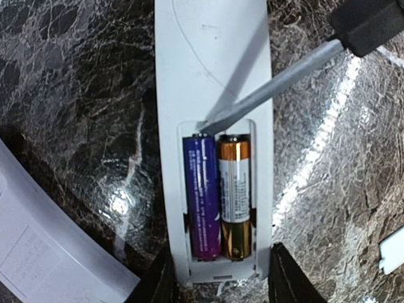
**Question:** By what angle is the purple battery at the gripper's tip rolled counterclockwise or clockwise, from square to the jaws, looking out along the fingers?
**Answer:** 2° counterclockwise

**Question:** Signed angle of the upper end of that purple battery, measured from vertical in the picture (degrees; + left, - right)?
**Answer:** 4

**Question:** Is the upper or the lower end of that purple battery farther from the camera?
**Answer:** lower

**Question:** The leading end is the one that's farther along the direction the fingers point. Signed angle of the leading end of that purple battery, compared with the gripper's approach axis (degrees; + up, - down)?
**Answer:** 70

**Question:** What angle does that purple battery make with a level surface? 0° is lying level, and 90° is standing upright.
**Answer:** 3°

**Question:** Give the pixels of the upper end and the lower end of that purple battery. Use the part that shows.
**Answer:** [199, 135] and [207, 260]

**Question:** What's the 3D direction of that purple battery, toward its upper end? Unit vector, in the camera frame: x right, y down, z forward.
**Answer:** (-0.06, -0.98, -0.21)

